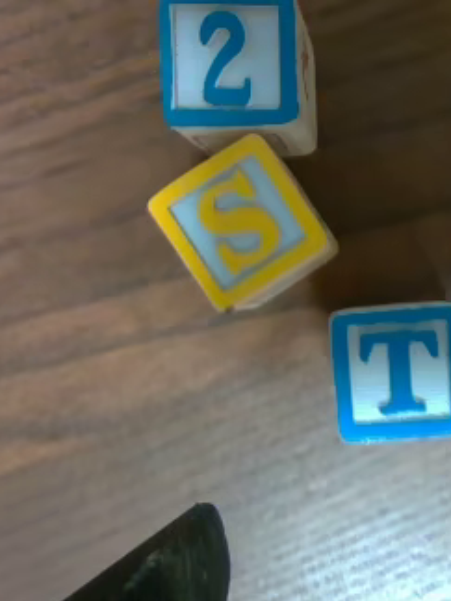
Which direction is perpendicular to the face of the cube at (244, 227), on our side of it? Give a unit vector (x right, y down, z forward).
(-0.26, 0.00, -0.96)
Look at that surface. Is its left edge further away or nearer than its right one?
Further away
